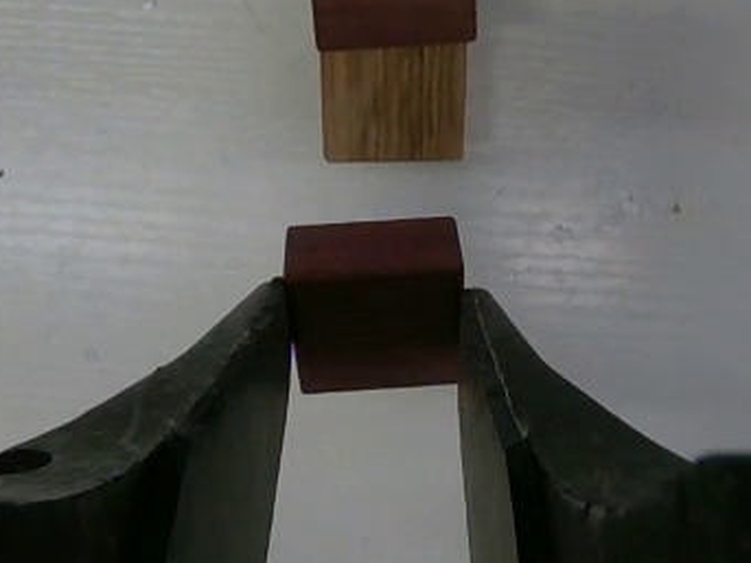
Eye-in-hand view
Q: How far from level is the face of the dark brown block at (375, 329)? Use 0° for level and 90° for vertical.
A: 9 degrees.
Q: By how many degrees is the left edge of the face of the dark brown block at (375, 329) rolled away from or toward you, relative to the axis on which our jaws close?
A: Toward by 3 degrees.
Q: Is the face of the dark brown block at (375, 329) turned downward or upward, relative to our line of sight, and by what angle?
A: Down by 40 degrees.
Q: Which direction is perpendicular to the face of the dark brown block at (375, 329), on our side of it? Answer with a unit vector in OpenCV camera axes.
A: x=0.01, y=0.60, z=-0.80
